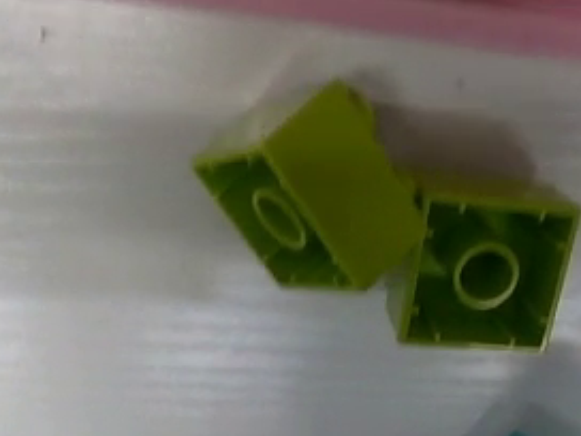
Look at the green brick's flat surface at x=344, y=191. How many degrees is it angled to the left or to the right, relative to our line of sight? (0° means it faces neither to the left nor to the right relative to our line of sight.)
Right by 22°.
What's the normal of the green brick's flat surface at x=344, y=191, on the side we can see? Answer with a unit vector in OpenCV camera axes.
x=0.31, y=0.02, z=-0.95
